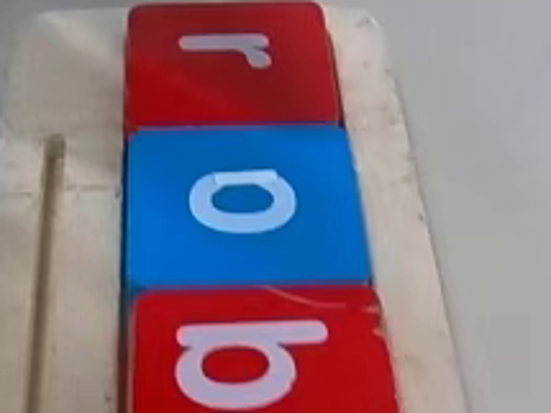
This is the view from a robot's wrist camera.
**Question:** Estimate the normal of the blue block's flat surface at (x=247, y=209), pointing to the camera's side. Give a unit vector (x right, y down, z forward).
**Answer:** [0.06, -0.75, -0.66]

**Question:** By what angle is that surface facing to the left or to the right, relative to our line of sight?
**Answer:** right by 3 degrees

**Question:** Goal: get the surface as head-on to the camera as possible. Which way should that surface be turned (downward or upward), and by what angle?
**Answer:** turn it down by 49 degrees

